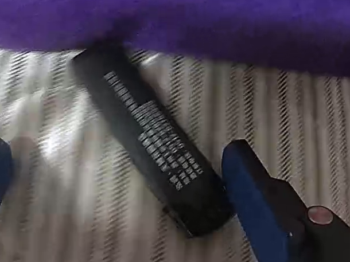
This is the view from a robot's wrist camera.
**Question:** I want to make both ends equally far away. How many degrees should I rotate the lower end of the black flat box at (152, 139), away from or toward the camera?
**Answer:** Turn it 8° away from the camera

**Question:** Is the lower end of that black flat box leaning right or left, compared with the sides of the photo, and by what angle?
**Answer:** 36° right

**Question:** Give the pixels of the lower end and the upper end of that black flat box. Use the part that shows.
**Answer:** (219, 229) and (87, 47)

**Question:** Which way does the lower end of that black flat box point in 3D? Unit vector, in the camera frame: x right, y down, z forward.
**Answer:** [0.60, 0.80, -0.11]

